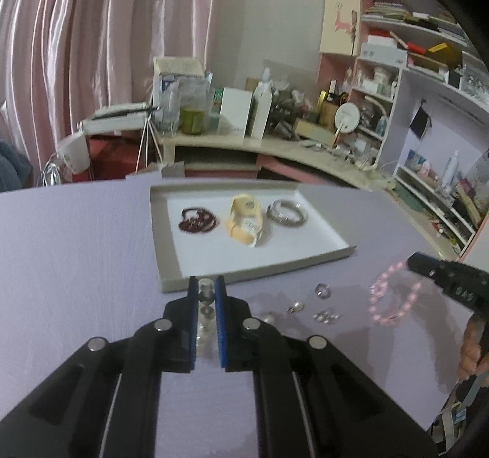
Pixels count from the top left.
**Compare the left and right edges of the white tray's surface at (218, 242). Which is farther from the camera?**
The right edge.

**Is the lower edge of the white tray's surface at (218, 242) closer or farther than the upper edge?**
Closer.

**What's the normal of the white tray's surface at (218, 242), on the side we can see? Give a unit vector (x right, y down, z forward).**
(0.22, -0.75, -0.62)

